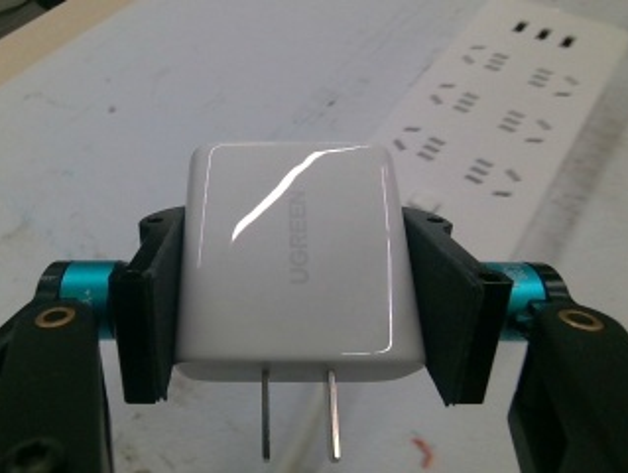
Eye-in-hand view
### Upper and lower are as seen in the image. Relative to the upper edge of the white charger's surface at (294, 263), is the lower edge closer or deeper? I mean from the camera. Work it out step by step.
Normal (right, down, forward): [0.10, -0.42, -0.90]
Result: Closer.

